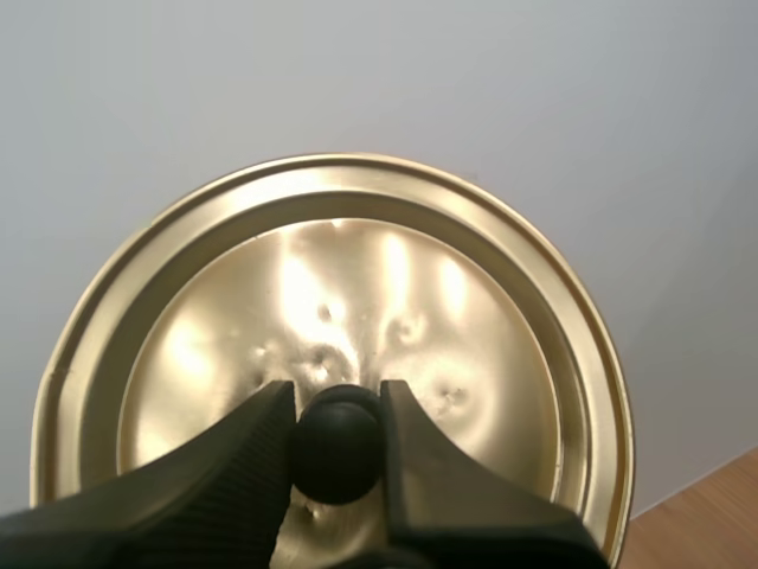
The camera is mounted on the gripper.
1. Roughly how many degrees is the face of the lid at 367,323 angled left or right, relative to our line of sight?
0 degrees.
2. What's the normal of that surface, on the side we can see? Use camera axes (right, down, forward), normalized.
x=0.02, y=-0.12, z=-0.99
